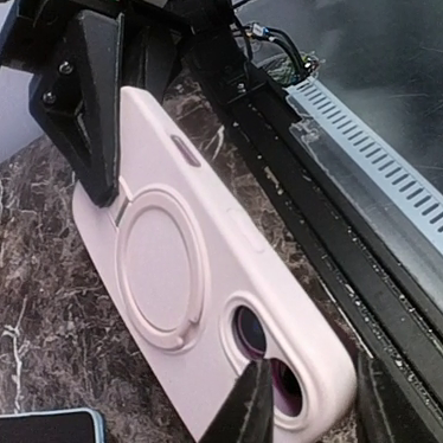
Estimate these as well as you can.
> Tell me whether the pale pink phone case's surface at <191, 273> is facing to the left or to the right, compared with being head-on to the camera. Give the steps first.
Normal (right, down, forward): [-0.75, 0.02, -0.67]
Result: Left.
